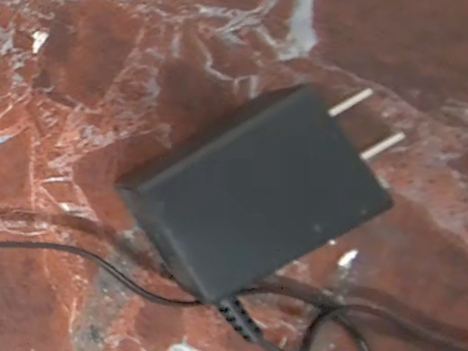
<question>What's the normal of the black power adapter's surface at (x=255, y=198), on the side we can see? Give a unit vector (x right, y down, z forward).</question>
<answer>x=0.39, y=0.00, z=-0.92</answer>
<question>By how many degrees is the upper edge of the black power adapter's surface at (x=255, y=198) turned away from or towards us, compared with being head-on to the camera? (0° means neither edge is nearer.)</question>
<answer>Towards by 2°.</answer>
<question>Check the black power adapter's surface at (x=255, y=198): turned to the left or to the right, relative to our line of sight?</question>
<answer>Right.</answer>
